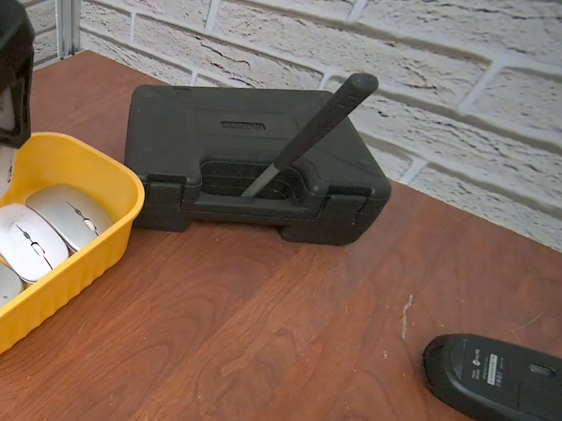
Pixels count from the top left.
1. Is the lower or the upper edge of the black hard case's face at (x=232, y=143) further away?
upper
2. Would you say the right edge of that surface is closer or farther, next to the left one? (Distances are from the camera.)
farther
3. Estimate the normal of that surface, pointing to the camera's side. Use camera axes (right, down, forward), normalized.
(0.34, -0.76, -0.55)
